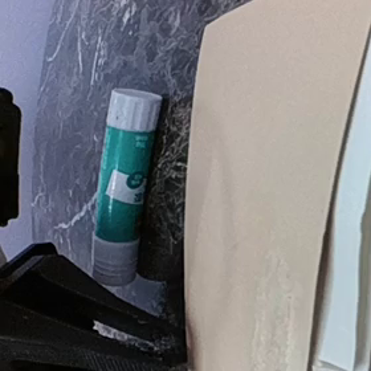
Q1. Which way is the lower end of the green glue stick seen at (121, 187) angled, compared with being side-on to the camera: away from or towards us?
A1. Away

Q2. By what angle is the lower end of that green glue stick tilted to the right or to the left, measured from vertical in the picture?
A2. 7 degrees left

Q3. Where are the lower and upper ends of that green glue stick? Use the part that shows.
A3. (113, 285) and (137, 90)

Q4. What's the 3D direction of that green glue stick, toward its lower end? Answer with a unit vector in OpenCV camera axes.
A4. [-0.16, 0.94, 0.29]

